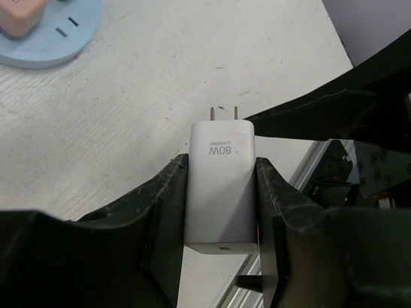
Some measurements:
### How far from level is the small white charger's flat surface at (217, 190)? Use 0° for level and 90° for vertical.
48°

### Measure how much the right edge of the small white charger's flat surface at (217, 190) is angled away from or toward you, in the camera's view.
8° toward me

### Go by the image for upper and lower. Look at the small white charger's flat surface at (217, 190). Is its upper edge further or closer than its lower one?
further

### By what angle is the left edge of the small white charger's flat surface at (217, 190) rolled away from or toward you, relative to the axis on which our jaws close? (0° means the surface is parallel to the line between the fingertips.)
4° away from me

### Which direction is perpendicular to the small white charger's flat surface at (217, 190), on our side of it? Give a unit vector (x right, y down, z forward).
(-0.16, -0.34, -0.93)

